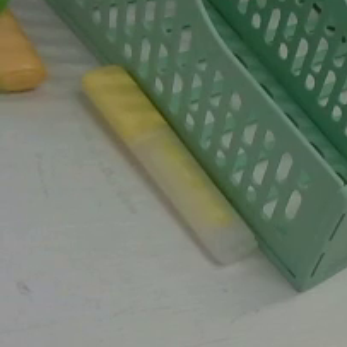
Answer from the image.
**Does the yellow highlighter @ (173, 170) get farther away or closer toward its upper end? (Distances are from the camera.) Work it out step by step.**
Ends: upper (96, 69); lower (241, 258)
Axis, lower to upper (right, down, forward): x=-0.52, y=-0.77, z=0.38
Result: Farther away.

